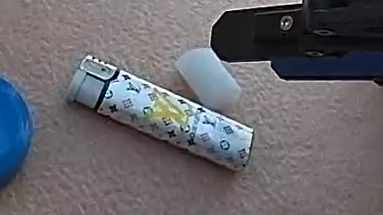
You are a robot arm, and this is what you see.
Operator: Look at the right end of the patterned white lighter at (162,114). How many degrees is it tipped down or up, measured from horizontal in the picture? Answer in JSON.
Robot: {"direction": "down", "degrees": 26}
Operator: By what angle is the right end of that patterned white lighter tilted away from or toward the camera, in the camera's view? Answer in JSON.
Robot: {"direction": "away", "degrees": 6}
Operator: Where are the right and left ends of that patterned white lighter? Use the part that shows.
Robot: (250,158) and (74,72)
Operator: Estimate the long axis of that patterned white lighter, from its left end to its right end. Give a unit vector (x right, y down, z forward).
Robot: x=0.89, y=0.44, z=0.14
